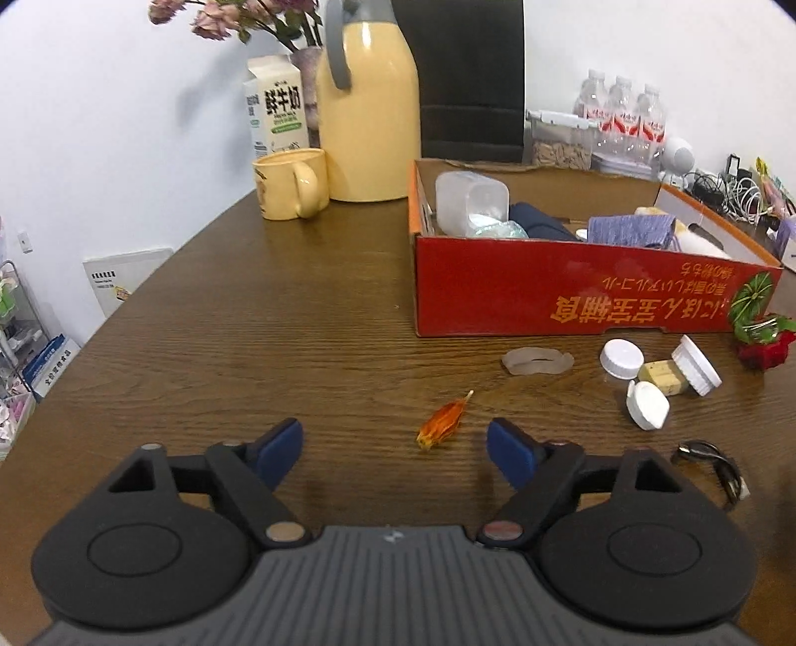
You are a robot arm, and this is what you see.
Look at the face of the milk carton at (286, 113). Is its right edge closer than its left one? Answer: No
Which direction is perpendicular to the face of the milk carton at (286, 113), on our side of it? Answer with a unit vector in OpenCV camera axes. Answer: [0.62, 0.42, -0.67]
